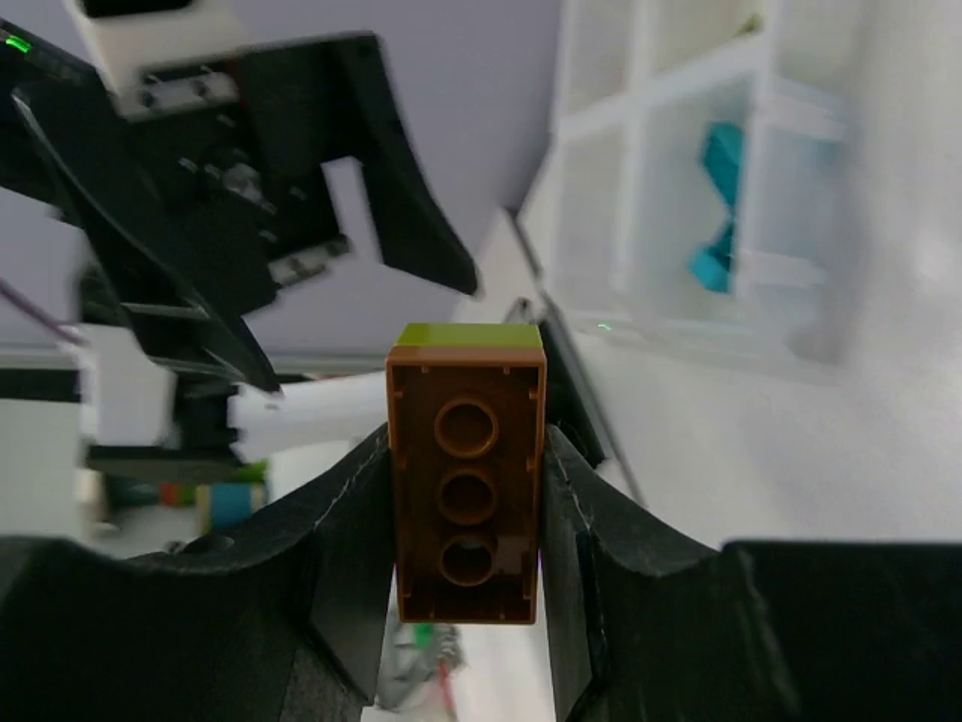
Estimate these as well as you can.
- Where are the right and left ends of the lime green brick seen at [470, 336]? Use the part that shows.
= [542, 337] and [397, 335]
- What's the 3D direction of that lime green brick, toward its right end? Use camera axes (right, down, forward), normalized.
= [1.00, 0.01, -0.02]
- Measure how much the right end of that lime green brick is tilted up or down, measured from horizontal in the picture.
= Down by 1 degree
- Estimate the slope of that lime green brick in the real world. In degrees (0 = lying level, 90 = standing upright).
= 66 degrees
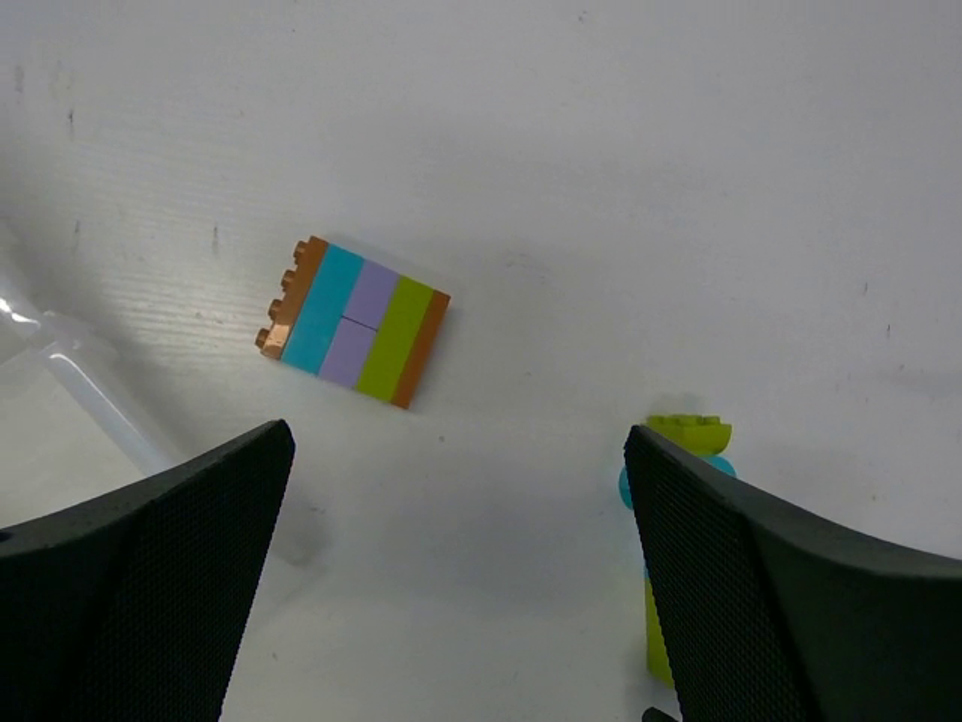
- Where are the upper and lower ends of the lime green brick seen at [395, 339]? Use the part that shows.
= [418, 282] and [372, 396]
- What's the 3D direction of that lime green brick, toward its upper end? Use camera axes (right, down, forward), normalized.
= [0.35, -0.92, 0.16]
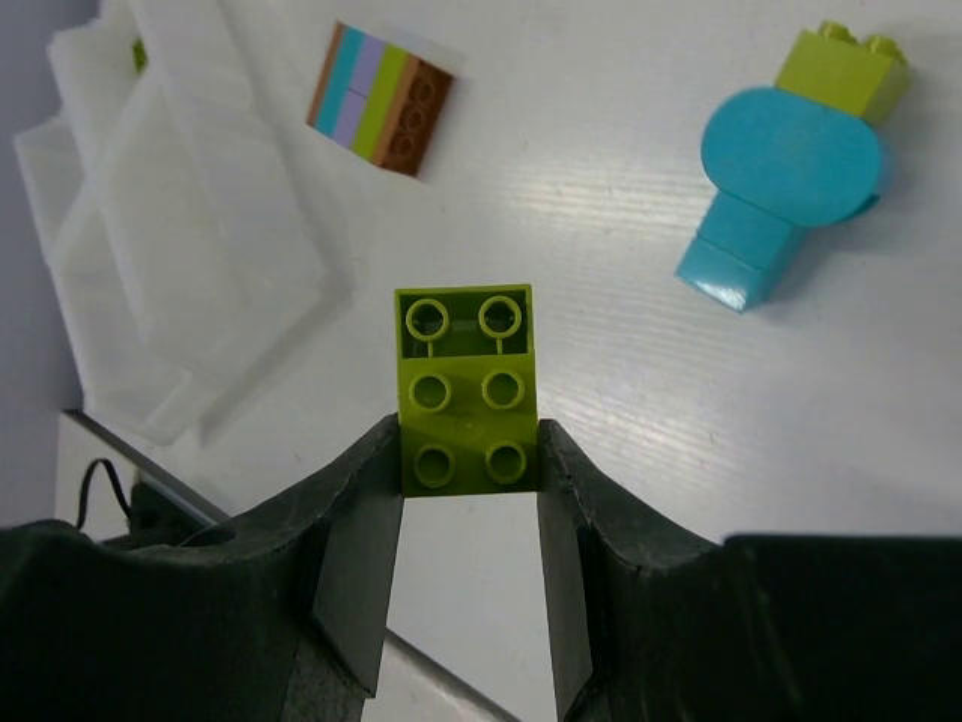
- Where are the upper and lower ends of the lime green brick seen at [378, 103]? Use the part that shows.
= [397, 48] and [359, 156]
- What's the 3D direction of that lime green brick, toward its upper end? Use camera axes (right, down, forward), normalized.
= [0.40, -0.84, -0.37]
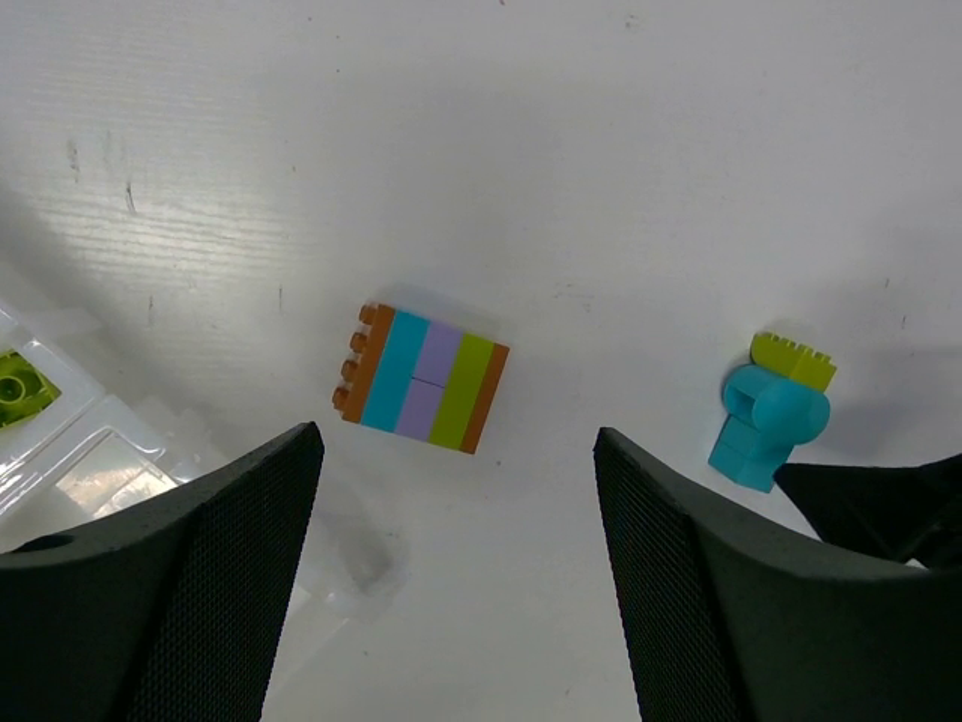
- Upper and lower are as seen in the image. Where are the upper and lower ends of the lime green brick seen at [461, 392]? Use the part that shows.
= [479, 337] and [444, 447]
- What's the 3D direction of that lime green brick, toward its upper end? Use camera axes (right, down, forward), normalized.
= [0.31, -0.95, -0.03]
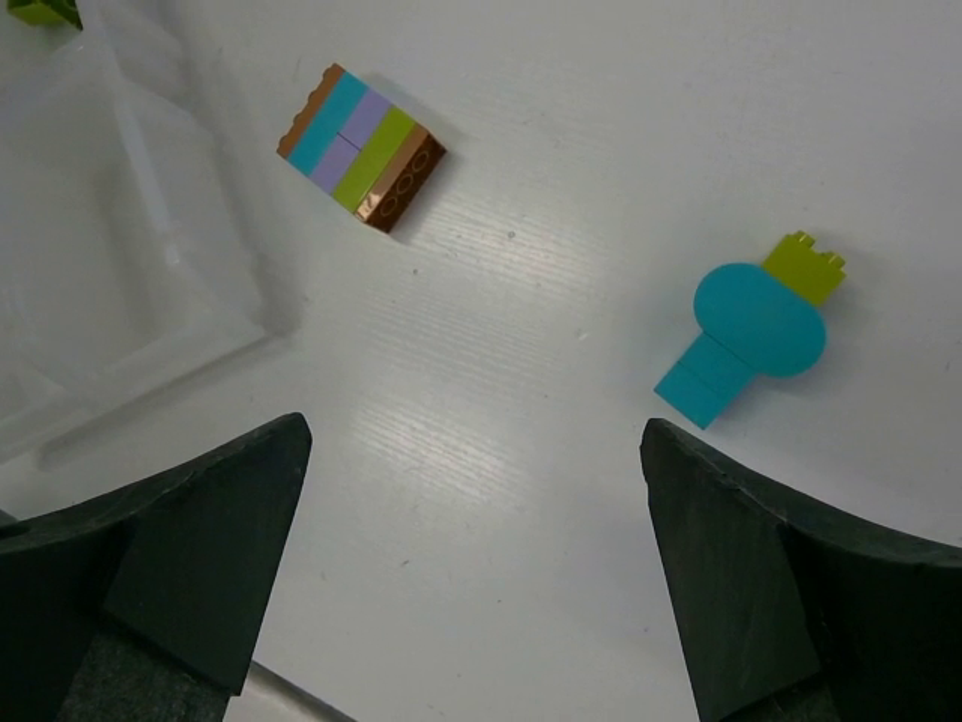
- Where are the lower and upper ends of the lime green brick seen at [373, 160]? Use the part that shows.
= [342, 205] and [405, 113]
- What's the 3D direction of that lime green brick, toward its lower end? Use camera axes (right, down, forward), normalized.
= [-0.60, 0.78, 0.17]
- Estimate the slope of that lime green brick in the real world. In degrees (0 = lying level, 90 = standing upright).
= 0 degrees
